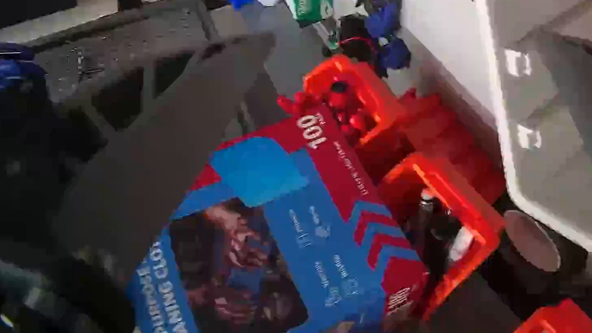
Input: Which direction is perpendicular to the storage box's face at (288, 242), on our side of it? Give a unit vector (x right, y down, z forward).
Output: (-0.06, -0.52, -0.85)
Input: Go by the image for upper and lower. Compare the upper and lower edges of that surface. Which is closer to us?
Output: The lower edge.
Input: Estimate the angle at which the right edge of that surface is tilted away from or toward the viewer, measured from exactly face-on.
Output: Toward the viewer by 5°.
